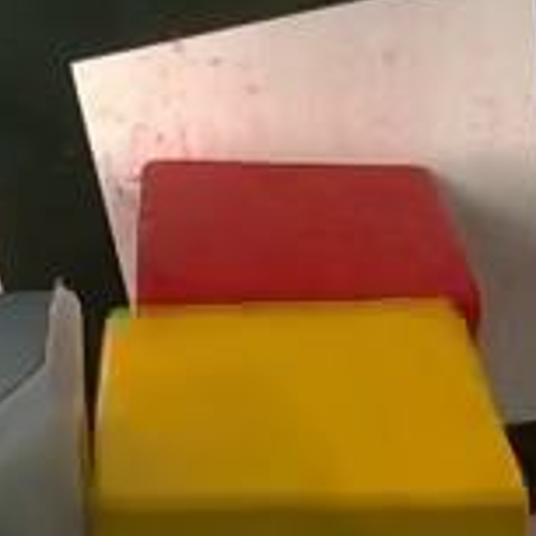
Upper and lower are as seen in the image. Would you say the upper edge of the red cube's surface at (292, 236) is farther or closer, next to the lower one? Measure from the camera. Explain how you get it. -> Normal (right, down, forward): (0.05, -0.89, -0.45)
Result: Farther
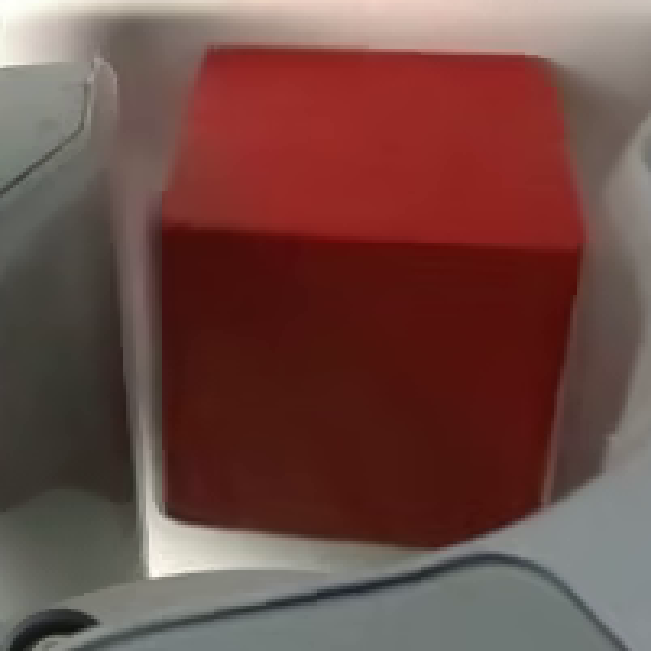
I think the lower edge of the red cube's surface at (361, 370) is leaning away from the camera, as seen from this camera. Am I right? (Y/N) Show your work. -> Normal (right, down, forward): (-0.09, 0.49, -0.86)
Result: Y
